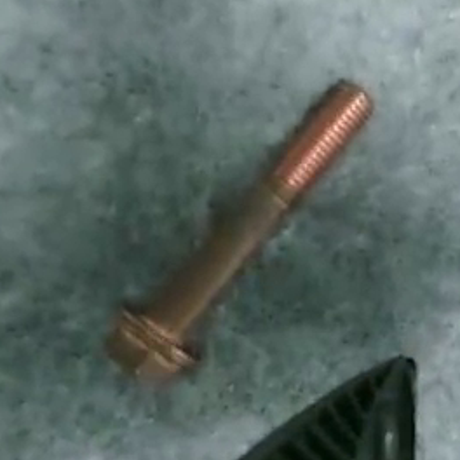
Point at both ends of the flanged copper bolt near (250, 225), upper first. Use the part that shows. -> (362, 90) and (127, 371)
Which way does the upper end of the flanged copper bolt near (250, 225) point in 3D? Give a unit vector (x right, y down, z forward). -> x=0.62, y=-0.78, z=0.06
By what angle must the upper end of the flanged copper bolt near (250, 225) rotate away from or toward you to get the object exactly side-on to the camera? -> Turn it toward me by 5°
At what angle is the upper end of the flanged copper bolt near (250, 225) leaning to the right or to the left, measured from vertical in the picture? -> To the right by 40°
